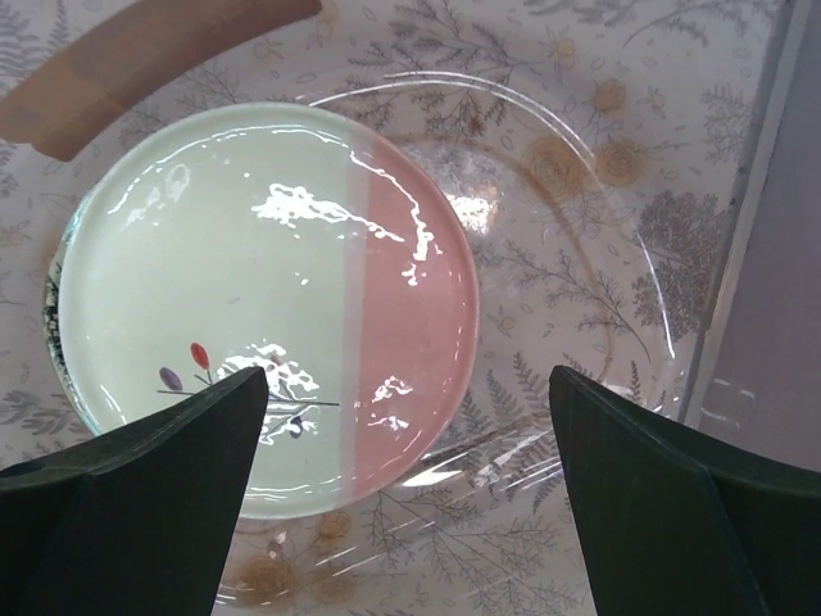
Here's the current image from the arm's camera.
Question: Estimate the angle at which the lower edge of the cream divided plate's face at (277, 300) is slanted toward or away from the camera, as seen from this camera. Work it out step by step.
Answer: Normal (right, down, forward): [0.03, 0.12, -0.99]
Result: Away by 6 degrees

